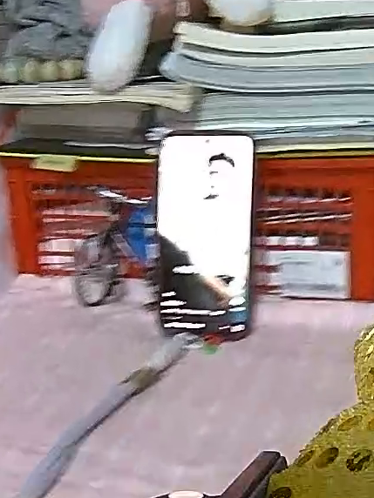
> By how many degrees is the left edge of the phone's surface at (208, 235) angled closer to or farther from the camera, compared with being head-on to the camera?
15 degrees farther from the camera
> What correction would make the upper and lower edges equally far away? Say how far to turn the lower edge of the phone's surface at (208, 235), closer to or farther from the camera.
turn it 3 degrees closer to the camera
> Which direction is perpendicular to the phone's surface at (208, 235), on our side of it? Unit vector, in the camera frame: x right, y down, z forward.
x=-0.30, y=0.08, z=-0.95
